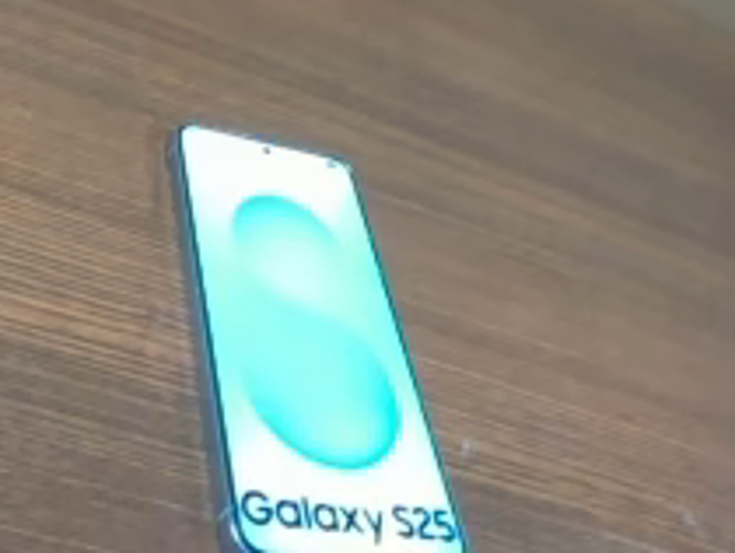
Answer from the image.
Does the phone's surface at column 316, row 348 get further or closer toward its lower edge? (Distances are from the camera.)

closer

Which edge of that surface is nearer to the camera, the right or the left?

left

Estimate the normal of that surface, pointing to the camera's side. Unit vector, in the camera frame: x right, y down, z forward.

(0.50, -0.61, -0.62)

